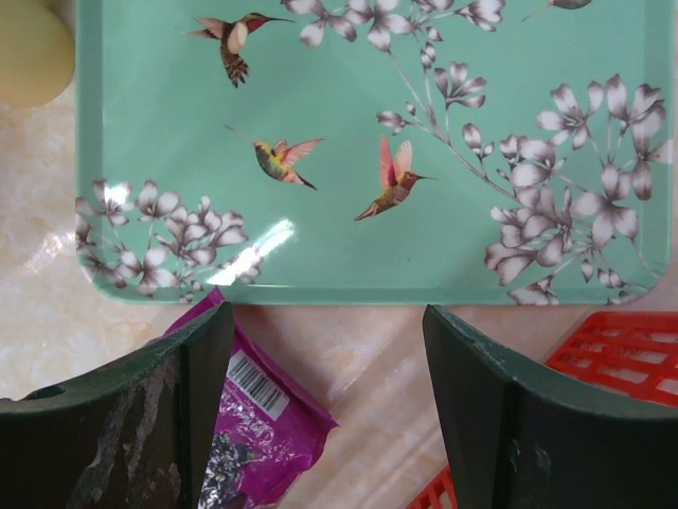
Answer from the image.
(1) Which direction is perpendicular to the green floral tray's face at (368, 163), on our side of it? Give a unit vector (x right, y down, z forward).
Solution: x=0.01, y=0.01, z=-1.00
